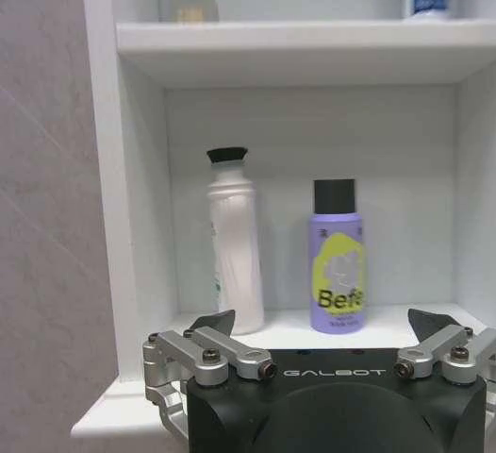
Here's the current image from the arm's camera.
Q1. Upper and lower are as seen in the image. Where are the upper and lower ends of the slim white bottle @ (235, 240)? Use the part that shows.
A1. (226, 147) and (244, 334)

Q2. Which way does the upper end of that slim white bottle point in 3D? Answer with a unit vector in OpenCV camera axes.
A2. [-0.09, -0.99, -0.06]

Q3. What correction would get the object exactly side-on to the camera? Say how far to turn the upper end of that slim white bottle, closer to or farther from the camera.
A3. Turn it farther from the camera by 6°

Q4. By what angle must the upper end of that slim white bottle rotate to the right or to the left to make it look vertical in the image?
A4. Turn it right by 5°

